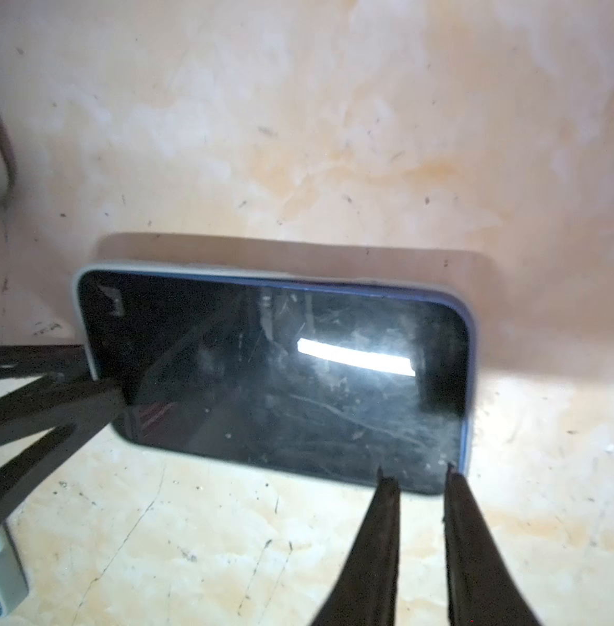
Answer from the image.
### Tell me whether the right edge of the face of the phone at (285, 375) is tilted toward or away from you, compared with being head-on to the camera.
toward me

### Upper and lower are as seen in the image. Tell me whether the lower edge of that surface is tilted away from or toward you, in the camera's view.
away from me

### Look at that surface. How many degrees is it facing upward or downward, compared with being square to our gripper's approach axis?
upward by 10°

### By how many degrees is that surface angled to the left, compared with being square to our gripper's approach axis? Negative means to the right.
9

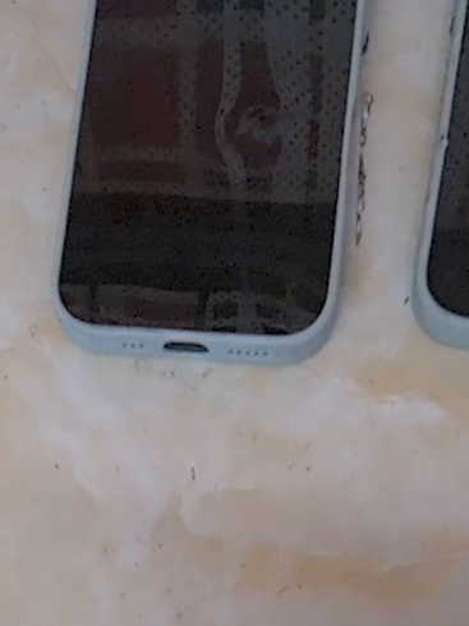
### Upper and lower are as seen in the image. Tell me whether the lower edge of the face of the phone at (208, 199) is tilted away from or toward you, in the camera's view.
toward me

